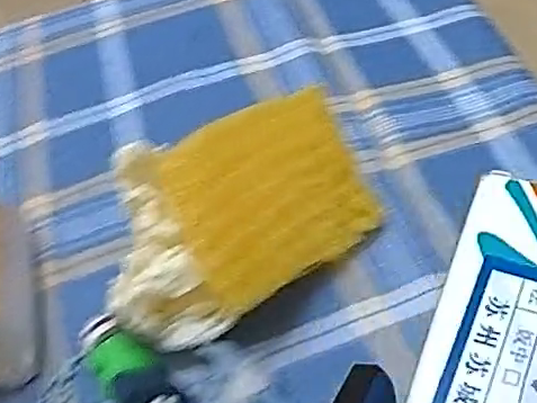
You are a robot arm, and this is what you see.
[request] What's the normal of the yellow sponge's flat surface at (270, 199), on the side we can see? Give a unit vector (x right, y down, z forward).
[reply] (0.67, -0.19, -0.72)
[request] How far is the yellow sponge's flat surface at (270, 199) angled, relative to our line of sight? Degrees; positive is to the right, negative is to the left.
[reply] 43
